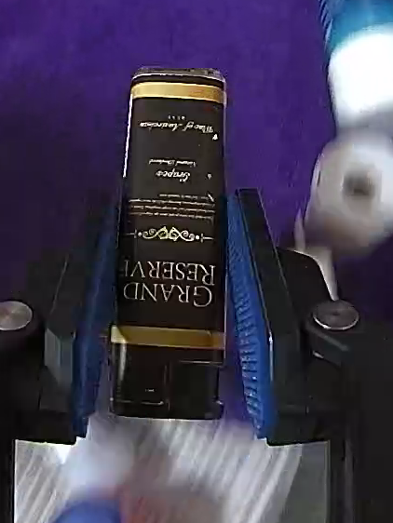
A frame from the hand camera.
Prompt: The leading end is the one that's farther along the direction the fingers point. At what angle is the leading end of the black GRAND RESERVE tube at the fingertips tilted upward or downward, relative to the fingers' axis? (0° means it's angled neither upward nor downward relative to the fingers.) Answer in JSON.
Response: {"direction": "up", "degrees": 38}

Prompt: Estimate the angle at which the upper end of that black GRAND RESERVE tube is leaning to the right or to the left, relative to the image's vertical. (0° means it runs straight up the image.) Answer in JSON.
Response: {"direction": "right", "degrees": 2}

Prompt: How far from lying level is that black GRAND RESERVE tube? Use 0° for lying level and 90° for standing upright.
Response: 6°

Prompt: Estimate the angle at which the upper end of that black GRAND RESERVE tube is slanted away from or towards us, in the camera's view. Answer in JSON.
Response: {"direction": "away", "degrees": 21}

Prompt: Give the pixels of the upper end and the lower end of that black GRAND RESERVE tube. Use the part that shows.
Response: (176, 69) and (161, 418)

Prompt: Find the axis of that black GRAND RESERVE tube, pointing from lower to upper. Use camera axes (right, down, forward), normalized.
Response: x=0.02, y=-0.96, z=0.30

